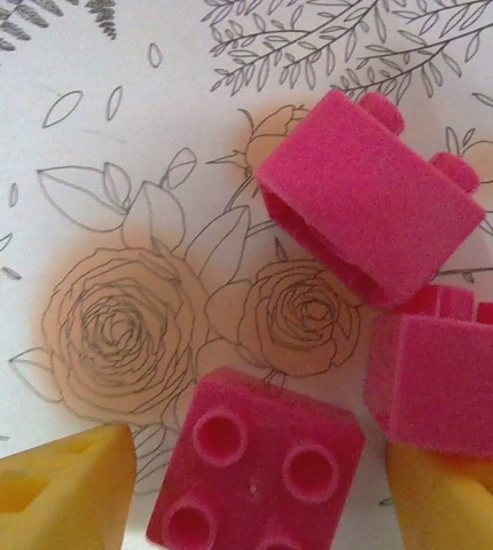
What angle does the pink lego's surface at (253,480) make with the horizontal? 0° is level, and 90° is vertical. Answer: 3 deg.
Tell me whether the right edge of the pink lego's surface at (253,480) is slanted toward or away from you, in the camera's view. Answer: Toward.
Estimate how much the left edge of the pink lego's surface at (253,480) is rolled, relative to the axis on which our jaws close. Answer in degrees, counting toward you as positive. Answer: -8
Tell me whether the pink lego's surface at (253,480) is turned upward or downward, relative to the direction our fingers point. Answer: Up.
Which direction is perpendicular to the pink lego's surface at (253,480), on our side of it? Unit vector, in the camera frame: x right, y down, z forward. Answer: x=-0.16, y=-0.14, z=-0.98
